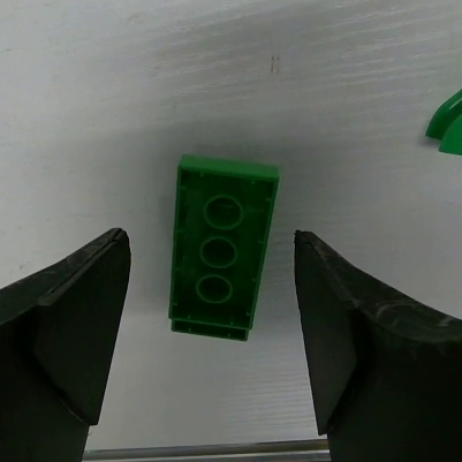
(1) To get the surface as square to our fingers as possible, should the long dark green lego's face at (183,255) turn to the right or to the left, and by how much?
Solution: turn it right by 5 degrees
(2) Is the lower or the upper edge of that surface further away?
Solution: lower
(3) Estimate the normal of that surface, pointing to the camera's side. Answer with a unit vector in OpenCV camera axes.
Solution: [-0.08, 0.53, -0.84]
